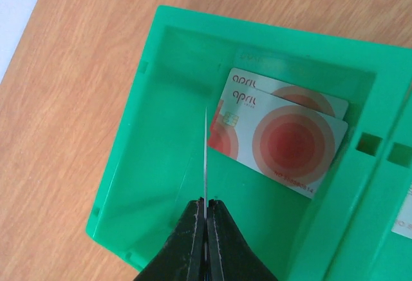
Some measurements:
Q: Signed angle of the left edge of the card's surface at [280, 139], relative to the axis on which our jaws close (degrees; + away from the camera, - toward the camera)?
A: 27
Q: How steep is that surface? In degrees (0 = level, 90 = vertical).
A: 1°
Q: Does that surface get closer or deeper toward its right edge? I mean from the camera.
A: Closer
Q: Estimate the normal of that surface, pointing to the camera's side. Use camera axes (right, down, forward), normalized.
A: (-0.45, -0.01, -0.89)
